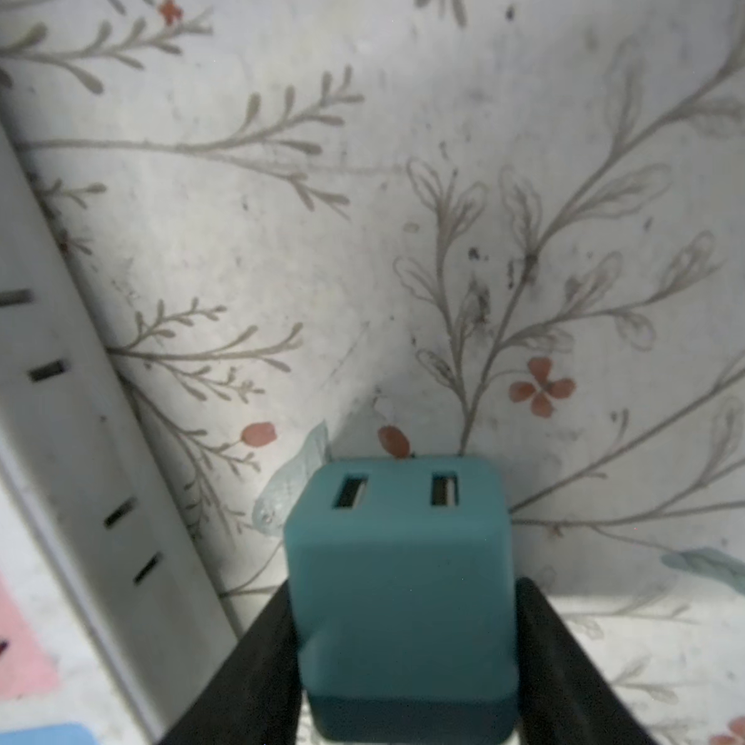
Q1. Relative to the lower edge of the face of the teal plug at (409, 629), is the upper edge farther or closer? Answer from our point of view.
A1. closer

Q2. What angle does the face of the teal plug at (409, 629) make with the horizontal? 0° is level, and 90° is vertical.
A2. 8 degrees

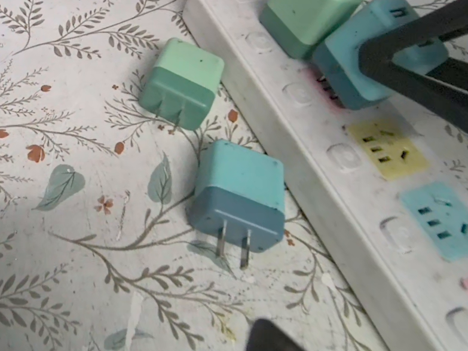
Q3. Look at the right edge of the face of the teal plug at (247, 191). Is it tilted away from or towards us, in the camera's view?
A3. away

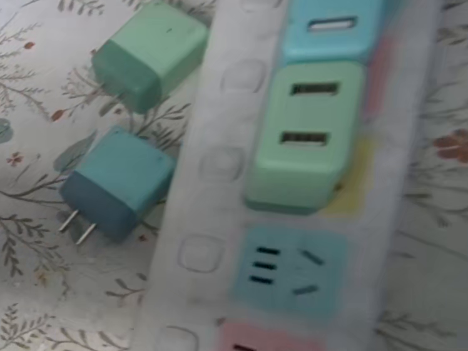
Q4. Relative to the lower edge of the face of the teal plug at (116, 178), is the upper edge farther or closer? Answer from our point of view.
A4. farther

